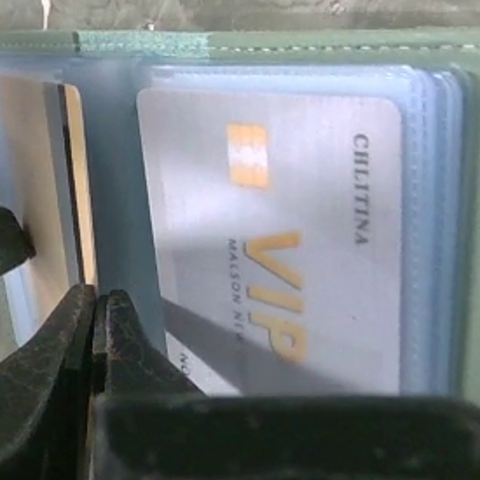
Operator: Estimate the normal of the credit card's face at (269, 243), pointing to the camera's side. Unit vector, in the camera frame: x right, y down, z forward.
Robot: x=-0.61, y=0.34, z=-0.71
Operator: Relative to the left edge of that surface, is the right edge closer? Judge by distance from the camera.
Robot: yep
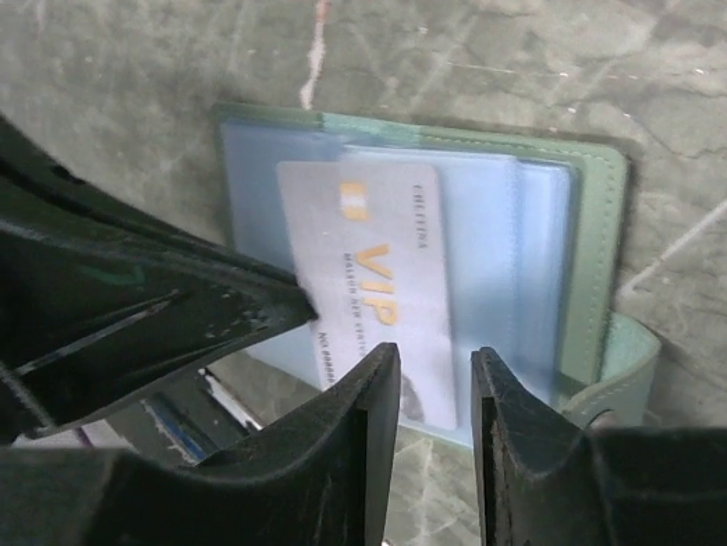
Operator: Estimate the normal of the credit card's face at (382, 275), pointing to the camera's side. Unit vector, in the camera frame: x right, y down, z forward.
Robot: x=-0.55, y=0.33, z=-0.77
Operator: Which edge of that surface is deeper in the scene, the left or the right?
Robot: the left edge
